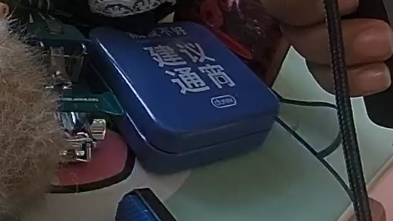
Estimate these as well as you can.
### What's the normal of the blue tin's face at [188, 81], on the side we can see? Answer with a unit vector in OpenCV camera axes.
[0.38, -0.72, -0.58]

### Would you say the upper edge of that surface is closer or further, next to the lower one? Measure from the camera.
Further

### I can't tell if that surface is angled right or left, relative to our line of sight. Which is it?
Right

